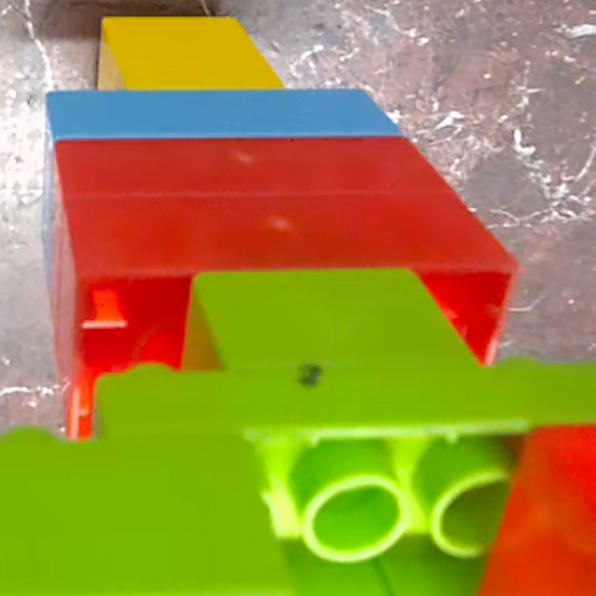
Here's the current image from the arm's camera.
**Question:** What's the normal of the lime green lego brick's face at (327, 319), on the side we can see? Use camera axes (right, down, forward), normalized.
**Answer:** [0.15, -0.81, -0.56]

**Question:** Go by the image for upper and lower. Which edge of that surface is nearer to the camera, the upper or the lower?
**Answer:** the lower edge

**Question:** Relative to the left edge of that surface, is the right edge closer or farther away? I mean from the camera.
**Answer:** farther away

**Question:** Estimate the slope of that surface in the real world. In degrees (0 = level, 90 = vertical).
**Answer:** 90 deg

